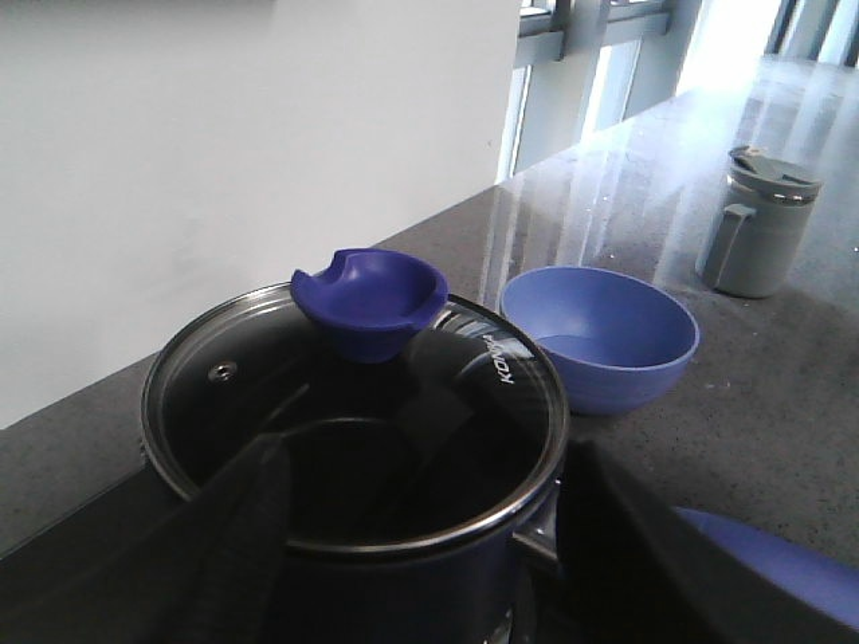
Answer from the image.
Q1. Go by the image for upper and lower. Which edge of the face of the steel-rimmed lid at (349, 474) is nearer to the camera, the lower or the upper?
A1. the lower edge

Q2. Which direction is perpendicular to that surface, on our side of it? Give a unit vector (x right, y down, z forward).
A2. (0.00, -0.75, -0.66)

